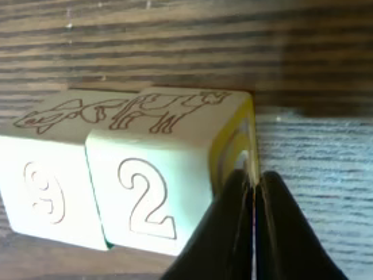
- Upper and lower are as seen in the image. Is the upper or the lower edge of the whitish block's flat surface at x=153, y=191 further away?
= The lower edge.
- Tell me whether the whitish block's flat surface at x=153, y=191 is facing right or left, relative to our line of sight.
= Left.
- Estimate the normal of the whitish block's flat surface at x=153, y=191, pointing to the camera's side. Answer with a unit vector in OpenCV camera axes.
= [-0.44, 0.43, -0.79]
